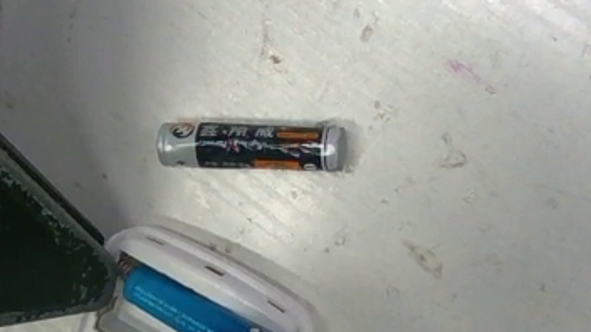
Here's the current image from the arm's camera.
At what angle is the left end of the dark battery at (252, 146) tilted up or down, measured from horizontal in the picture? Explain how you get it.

Ends: left (158, 145); right (345, 147)
Result: up by 1 degree

